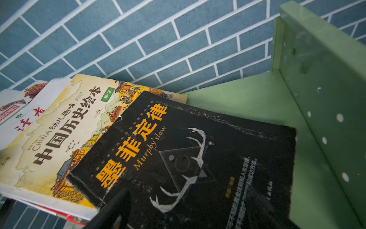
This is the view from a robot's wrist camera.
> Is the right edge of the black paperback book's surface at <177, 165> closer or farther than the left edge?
Closer
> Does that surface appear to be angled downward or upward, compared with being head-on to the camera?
Upward
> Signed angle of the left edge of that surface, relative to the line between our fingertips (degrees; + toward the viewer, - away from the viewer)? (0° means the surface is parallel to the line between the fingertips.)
-11
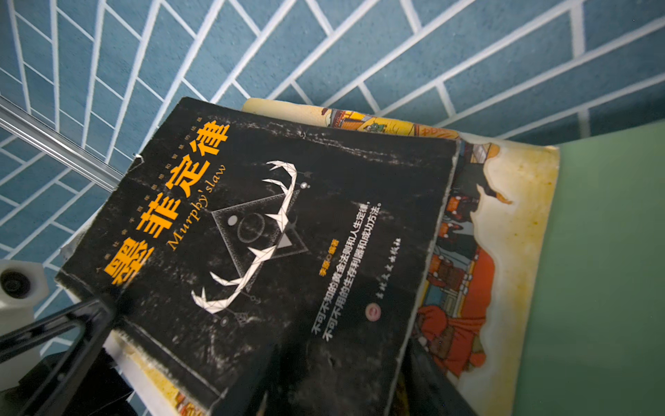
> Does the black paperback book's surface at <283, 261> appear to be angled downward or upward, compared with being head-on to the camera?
Upward
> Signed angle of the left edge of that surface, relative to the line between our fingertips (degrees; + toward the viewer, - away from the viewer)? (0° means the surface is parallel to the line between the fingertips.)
-16
